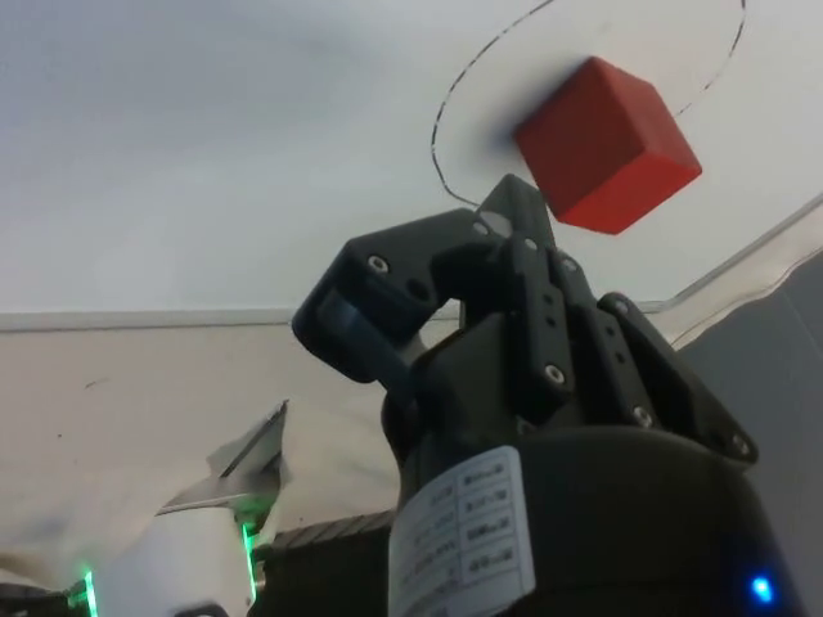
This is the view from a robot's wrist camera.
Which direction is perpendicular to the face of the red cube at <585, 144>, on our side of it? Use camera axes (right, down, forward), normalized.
[-0.77, -0.03, -0.64]
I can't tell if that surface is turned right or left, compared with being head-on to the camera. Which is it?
left
